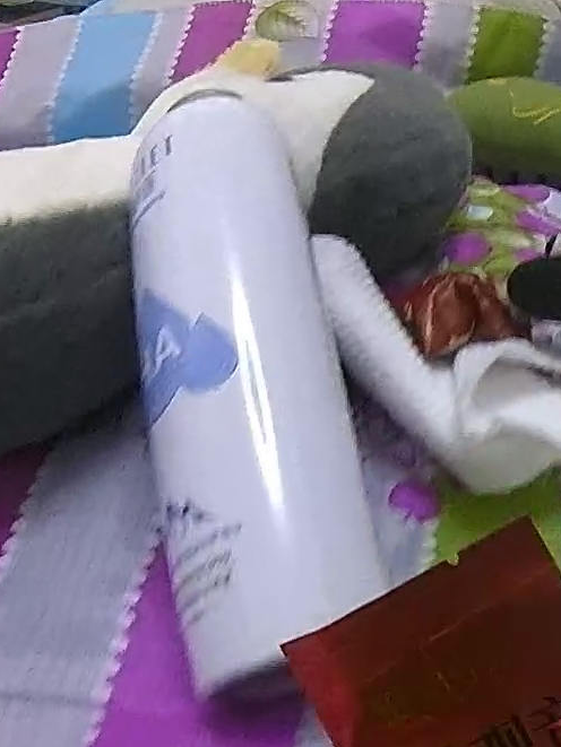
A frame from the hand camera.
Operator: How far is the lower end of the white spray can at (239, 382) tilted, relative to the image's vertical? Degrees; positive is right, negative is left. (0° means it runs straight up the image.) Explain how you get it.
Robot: Ends: lower (300, 673); upper (203, 93)
Result: 9
